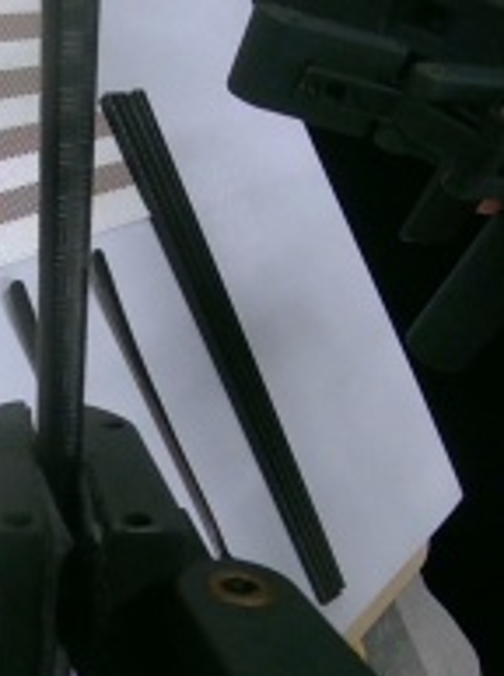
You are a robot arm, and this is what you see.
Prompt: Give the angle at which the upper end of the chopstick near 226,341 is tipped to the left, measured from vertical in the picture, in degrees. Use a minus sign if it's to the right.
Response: 23

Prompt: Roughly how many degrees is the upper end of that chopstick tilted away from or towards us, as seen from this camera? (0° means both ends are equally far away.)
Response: 6 deg towards us.

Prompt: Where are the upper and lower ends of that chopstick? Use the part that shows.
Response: 119,89 and 333,599

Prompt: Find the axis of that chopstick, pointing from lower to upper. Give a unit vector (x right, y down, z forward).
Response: [-0.38, -0.92, -0.09]

